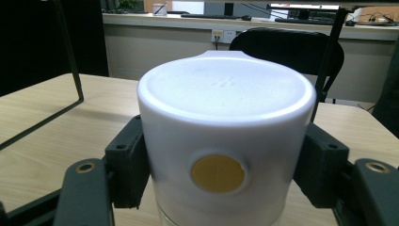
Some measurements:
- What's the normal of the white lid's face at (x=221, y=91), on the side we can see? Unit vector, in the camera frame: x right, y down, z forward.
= x=0.00, y=-0.82, z=-0.57
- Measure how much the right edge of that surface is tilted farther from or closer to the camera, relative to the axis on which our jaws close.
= 1 deg closer
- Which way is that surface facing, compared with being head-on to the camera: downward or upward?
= up
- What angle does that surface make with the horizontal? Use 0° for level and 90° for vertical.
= 7 deg
